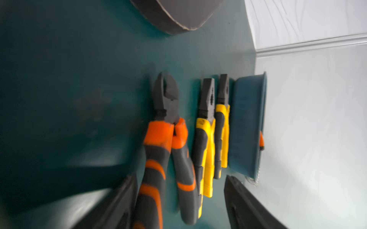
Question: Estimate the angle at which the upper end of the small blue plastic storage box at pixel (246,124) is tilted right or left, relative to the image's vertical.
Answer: 3° right

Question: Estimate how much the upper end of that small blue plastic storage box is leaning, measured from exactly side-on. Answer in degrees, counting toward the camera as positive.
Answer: 4

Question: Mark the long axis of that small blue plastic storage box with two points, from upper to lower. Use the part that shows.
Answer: (249,73) and (243,179)

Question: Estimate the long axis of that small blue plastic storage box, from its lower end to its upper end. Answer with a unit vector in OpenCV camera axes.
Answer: x=0.06, y=-1.00, z=-0.02

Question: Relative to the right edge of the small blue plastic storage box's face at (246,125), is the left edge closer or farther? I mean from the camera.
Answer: Farther

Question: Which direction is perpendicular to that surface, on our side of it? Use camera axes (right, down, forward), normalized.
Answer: x=-0.69, y=-0.03, z=-0.73

